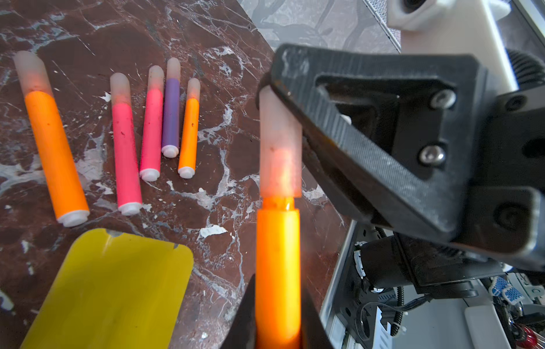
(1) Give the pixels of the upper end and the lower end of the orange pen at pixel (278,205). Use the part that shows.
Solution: (279,86) and (277,348)
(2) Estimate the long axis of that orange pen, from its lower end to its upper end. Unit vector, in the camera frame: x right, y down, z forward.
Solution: (0.01, -0.99, 0.16)
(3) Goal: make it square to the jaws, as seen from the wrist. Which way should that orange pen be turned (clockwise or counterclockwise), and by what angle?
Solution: turn it 1 degree counterclockwise
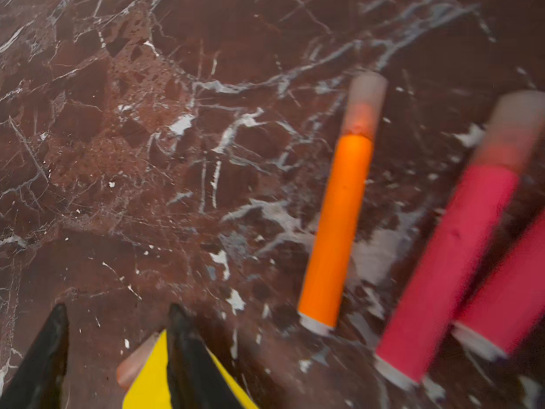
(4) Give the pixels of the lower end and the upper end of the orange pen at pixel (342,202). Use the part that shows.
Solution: (314,332) and (371,72)
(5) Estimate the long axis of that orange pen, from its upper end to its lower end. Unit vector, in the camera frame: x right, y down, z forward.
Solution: (-0.27, 0.95, -0.16)
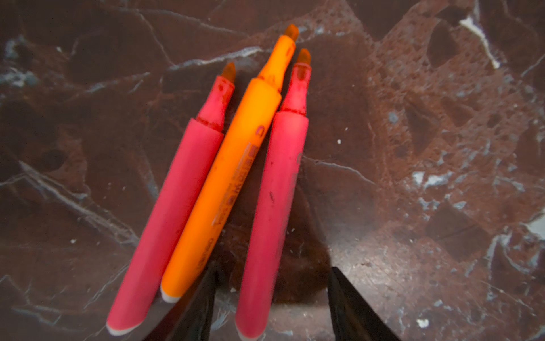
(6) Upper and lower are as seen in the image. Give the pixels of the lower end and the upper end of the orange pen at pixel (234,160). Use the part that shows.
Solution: (170,302) and (295,25)
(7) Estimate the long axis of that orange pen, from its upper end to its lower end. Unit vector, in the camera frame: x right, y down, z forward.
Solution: (-0.45, 0.89, 0.07)
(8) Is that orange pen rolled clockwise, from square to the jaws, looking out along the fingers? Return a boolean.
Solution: true
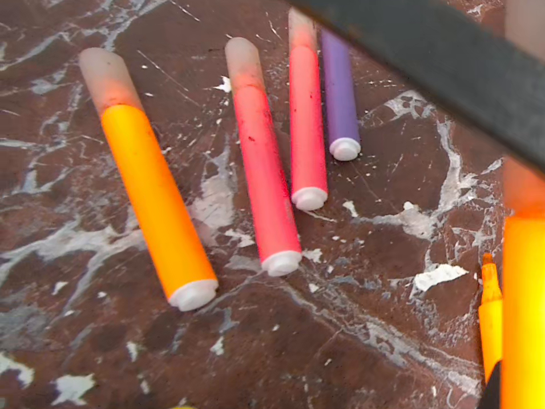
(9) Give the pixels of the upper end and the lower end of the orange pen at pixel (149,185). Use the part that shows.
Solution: (94,48) and (198,307)
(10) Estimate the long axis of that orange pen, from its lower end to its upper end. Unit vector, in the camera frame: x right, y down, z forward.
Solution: (-0.36, -0.80, 0.49)
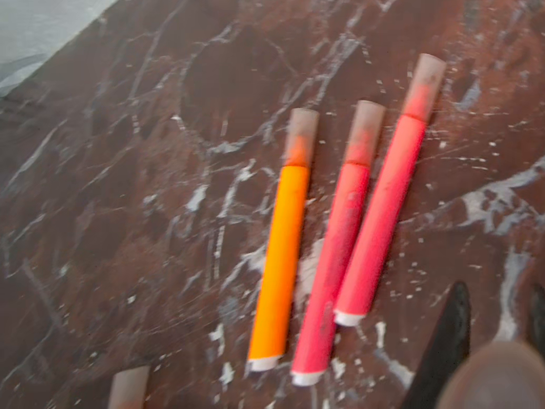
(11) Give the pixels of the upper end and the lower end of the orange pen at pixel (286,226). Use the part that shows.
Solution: (305,109) and (263,370)
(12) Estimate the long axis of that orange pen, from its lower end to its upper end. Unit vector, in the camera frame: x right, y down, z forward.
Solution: (0.10, -0.98, 0.16)
